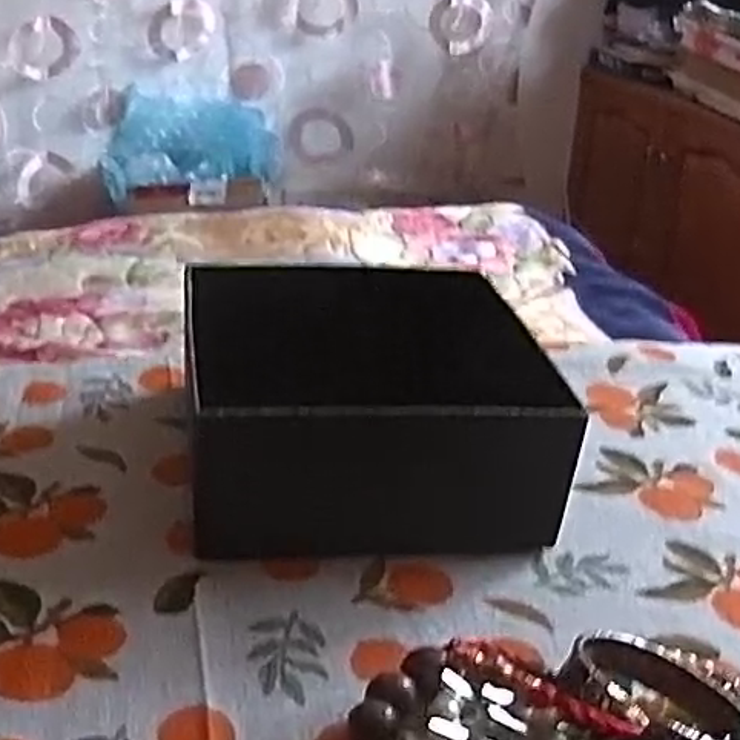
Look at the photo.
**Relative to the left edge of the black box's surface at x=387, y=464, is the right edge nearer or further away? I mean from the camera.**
Further away

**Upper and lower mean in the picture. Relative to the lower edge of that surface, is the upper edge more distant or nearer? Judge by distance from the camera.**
Nearer

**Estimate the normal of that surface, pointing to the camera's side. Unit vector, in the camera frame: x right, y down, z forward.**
(0.19, 0.45, -0.87)

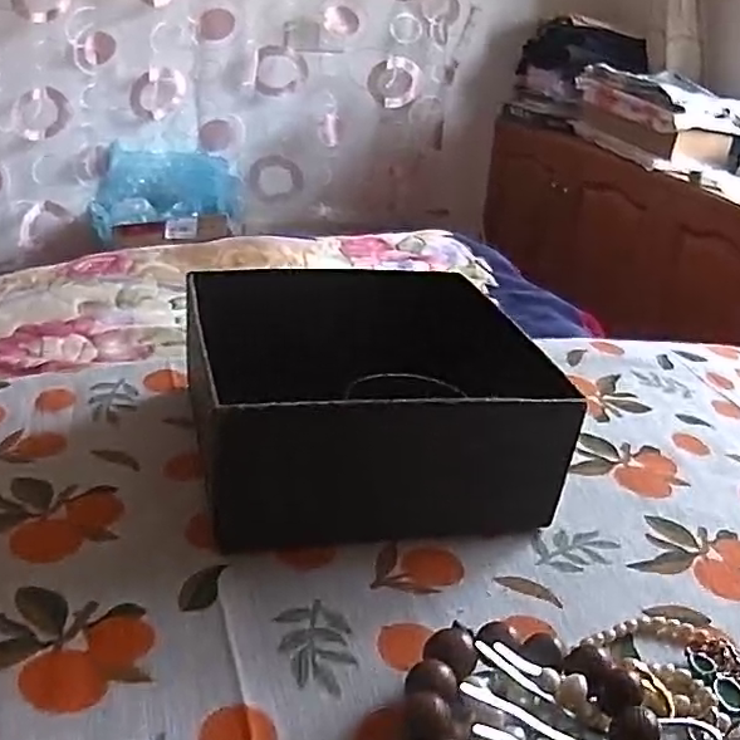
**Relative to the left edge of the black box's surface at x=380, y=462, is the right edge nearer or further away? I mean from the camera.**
Further away

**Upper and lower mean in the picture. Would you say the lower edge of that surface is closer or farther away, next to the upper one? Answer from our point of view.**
Farther away

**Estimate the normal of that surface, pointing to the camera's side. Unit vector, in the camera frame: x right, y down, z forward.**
(0.26, 0.44, -0.86)

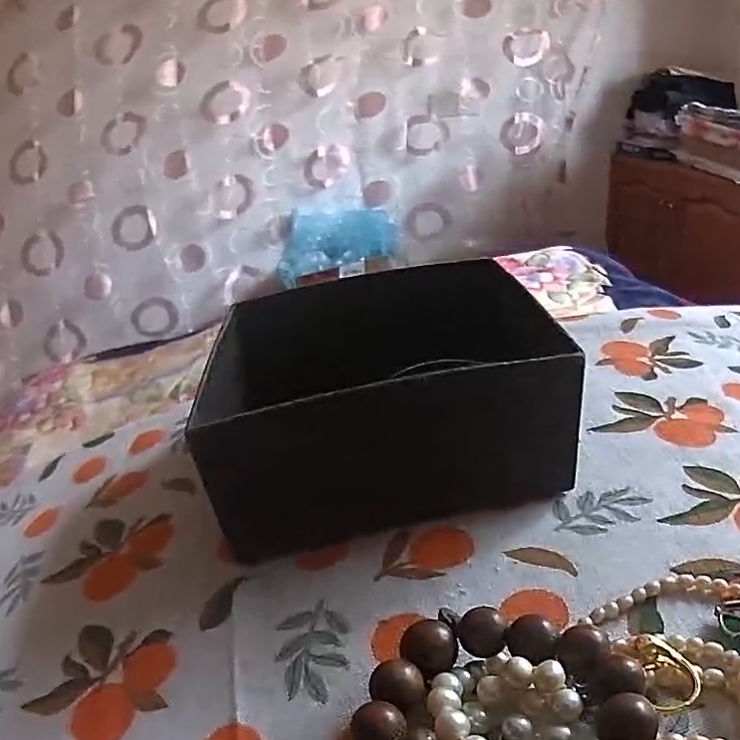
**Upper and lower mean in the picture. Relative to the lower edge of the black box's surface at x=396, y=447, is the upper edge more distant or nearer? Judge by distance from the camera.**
Nearer

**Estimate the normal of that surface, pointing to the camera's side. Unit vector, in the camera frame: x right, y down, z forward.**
(0.09, 0.41, -0.91)

